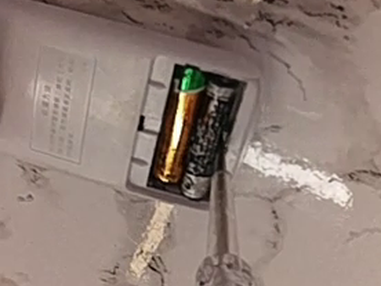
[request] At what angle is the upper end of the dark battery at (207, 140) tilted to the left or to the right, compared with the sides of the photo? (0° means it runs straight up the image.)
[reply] 17 deg right
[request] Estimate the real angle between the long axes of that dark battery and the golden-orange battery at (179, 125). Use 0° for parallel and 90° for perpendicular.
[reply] 1 deg
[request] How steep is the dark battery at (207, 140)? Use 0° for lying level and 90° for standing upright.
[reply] 0 deg
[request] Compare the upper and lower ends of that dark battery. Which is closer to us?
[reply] upper
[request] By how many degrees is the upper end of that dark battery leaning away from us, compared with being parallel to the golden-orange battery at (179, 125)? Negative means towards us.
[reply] 1
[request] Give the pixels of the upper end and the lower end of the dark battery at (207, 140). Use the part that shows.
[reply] (225, 81) and (190, 198)
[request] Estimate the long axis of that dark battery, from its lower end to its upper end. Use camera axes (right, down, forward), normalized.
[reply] (0.24, -0.85, -0.47)
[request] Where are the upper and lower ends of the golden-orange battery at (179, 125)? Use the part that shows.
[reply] (194, 67) and (164, 182)
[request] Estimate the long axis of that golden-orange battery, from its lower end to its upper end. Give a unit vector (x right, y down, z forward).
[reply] (0.23, -0.84, -0.50)
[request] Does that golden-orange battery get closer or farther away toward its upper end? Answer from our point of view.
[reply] closer
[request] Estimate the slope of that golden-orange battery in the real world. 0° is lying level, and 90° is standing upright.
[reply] 1 deg
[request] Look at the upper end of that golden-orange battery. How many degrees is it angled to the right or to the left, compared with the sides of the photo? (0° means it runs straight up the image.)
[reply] 14 deg right
